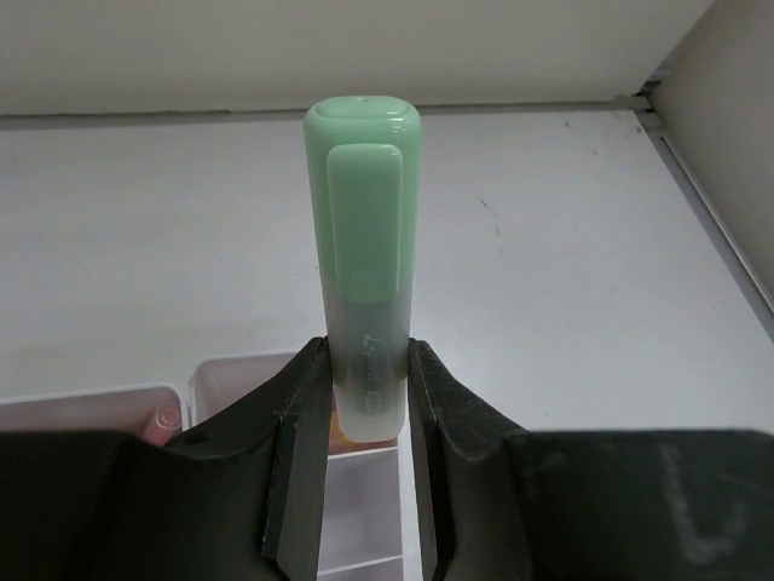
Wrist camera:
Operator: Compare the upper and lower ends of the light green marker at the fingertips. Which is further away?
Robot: the lower end
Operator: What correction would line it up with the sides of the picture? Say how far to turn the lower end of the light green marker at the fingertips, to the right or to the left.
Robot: turn it to the left by 1 deg
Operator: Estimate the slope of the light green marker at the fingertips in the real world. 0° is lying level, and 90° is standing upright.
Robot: 66 deg
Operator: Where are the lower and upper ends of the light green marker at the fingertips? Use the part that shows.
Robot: 369,441 and 360,97
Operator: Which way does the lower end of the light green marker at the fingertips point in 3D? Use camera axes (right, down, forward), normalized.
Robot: (-0.01, 0.73, 0.68)
